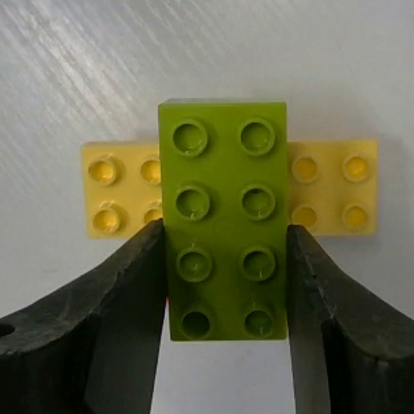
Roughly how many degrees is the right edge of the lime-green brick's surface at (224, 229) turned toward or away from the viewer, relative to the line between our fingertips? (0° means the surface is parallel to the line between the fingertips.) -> Away by 1°.
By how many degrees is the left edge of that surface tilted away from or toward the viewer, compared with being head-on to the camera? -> Away by 2°.
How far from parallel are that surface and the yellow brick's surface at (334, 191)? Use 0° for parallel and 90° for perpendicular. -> 4°.
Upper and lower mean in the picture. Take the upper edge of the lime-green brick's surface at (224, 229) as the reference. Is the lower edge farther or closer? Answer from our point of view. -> Farther.
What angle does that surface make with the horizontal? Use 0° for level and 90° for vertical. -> 4°.
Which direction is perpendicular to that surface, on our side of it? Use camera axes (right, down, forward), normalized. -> (-0.06, 0.23, -0.97)
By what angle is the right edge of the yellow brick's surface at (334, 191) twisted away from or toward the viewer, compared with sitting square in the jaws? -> Away by 4°.
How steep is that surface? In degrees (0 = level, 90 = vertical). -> 6°.
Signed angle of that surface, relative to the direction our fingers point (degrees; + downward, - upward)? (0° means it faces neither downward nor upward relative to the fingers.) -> -39
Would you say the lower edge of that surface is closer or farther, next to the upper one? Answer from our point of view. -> Farther.
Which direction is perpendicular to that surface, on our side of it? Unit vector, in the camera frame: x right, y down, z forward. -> (-0.01, 0.27, -0.96)
